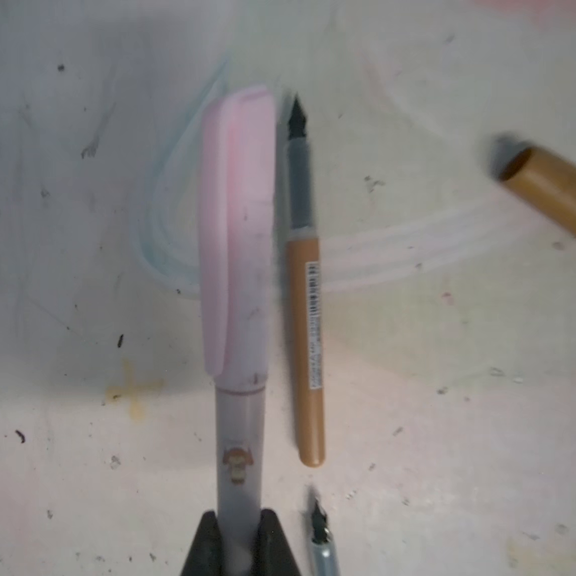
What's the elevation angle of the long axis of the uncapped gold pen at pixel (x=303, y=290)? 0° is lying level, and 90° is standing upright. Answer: 1 deg
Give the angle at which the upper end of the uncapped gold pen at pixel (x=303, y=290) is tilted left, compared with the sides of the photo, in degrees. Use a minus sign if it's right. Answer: 2
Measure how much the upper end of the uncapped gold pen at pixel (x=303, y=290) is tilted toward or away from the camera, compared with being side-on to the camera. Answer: toward the camera by 3 deg
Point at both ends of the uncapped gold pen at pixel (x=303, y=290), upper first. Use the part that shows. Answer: (x=295, y=97) and (x=311, y=467)
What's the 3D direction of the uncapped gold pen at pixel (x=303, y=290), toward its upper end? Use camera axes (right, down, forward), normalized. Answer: [-0.06, -1.00, -0.04]
